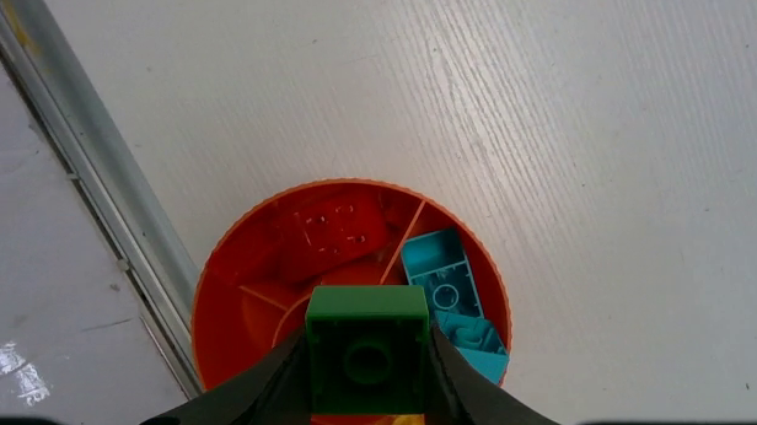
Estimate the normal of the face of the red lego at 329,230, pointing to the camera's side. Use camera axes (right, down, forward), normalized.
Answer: (0.10, 0.09, -0.99)
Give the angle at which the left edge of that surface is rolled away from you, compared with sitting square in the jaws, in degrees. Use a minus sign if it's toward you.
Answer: -7
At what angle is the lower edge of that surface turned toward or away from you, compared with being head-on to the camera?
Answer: away from me by 7°
